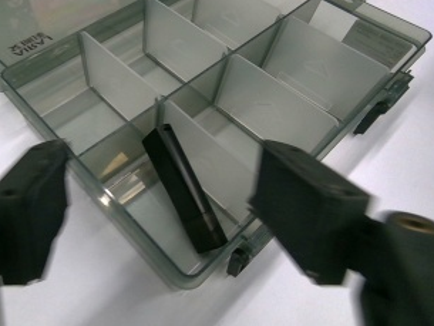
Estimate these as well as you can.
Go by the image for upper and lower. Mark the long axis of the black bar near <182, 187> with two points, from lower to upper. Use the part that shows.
<213, 249> and <152, 129>

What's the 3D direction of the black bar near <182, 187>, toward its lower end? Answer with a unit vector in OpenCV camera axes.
(0.46, 0.88, -0.07)

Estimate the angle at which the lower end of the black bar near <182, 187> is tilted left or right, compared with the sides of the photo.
27 degrees right

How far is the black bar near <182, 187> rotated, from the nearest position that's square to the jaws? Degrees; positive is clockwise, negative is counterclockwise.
-29

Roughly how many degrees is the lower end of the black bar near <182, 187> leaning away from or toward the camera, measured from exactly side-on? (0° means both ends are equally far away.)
3 degrees toward the camera

